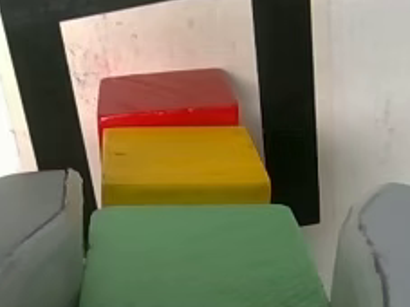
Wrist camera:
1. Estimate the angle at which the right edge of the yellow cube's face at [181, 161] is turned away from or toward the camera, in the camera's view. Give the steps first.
Normal (right, down, forward): (0.01, -0.91, -0.41)
Result: 0 degrees
